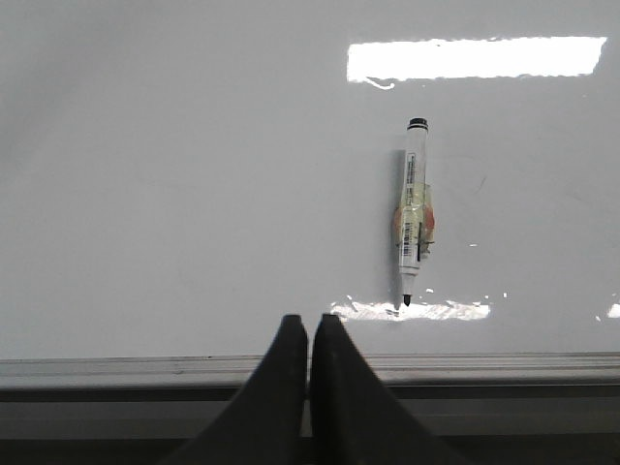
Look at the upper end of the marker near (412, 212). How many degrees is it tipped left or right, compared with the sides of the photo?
3° right
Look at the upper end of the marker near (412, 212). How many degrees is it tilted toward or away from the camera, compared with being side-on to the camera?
15° away
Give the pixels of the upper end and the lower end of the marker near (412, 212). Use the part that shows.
(417, 118) and (407, 305)
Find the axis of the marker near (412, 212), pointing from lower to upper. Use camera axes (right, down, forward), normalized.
[0.10, -0.98, 0.19]
